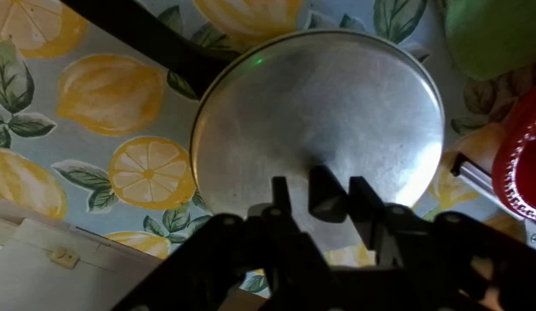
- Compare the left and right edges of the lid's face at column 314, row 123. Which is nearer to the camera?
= The left edge
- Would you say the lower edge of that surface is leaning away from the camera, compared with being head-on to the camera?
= Yes
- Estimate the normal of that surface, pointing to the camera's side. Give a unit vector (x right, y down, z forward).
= [0.08, 0.44, -0.89]
